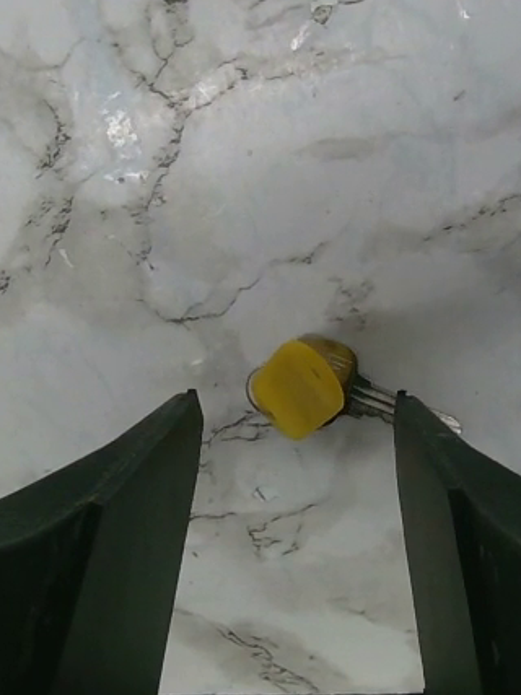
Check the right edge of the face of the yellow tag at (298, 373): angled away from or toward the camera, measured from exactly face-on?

toward

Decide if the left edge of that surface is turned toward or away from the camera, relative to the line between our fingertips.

away

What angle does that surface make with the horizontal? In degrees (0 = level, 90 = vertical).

29 degrees

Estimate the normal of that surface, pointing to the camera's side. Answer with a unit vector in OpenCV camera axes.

x=-0.62, y=0.56, z=-0.55

